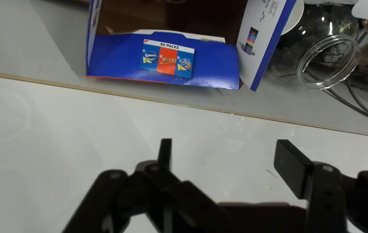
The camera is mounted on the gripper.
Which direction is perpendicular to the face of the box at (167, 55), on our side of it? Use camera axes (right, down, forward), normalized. [0.18, -0.26, -0.95]
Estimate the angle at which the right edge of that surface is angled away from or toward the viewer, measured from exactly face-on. 8° away
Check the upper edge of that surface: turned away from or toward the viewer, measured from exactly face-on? away
